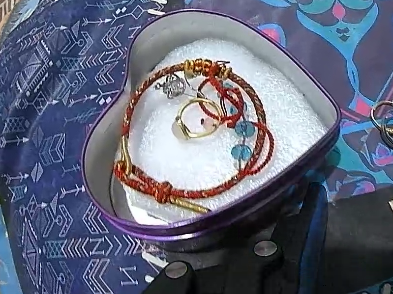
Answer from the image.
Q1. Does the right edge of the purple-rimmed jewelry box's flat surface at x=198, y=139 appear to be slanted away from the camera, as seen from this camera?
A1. No.

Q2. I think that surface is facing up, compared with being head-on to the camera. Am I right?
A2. Yes.

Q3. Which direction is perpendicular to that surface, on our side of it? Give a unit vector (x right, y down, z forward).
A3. (-0.18, -0.43, -0.88)

